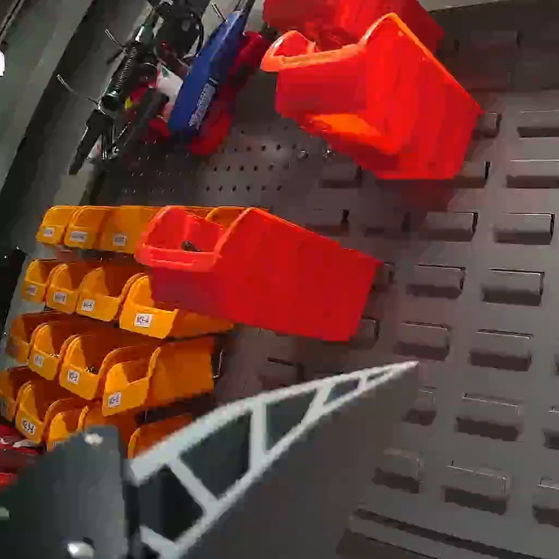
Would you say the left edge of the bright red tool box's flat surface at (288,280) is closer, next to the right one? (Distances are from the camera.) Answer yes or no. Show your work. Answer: Normal (right, down, forward): x=0.62, y=0.25, z=-0.75
Result: Yes
